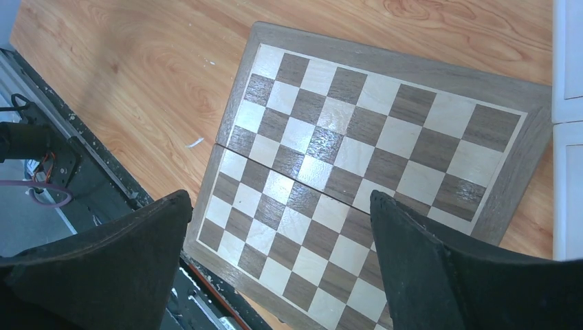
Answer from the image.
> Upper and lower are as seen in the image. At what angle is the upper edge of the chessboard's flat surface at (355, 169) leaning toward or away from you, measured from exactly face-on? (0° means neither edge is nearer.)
1 deg toward.
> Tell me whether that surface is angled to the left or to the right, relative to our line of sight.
Left.
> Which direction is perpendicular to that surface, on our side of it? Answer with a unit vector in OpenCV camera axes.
(-0.42, 0.00, -0.91)
